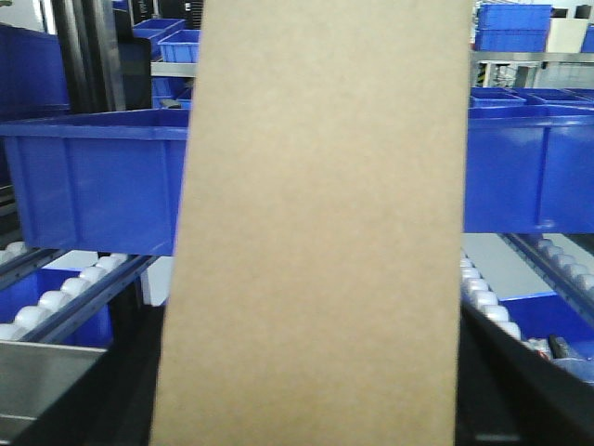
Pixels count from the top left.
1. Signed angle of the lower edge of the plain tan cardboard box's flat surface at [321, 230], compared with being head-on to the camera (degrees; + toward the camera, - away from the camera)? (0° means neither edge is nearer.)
2
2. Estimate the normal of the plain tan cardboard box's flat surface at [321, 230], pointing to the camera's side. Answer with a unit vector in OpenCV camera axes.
[-0.04, -0.05, -1.00]
